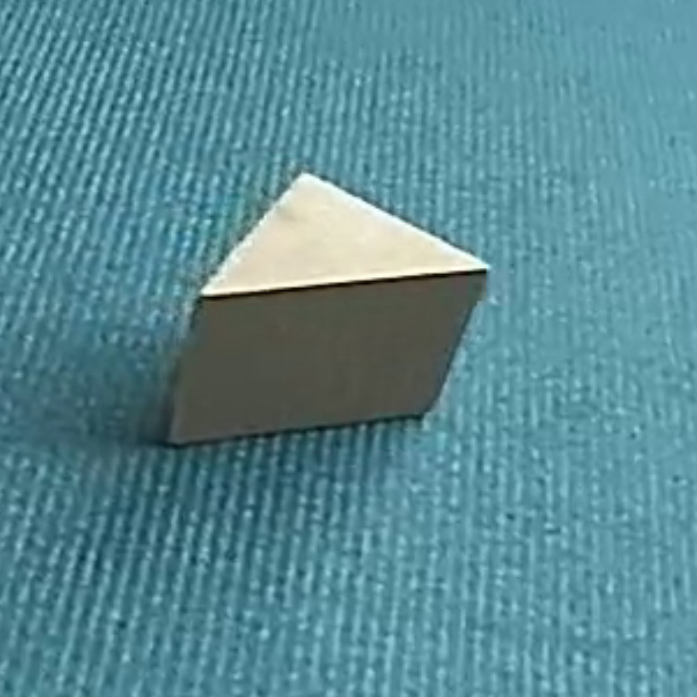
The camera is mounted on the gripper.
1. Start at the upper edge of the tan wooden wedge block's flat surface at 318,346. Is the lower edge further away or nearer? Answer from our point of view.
Further away
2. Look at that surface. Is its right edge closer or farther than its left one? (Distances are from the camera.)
Farther
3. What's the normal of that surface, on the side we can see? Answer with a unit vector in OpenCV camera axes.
(0.30, 0.75, -0.59)
